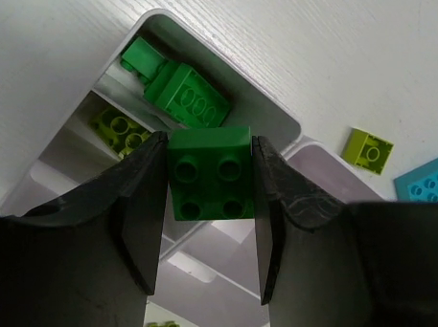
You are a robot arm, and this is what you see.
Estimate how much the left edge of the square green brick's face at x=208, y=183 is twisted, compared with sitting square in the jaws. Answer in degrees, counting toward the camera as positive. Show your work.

Normal (right, down, forward): [-0.06, 0.50, -0.87]
Line between the fingertips: [1.00, 0.00, -0.03]
Result: -2

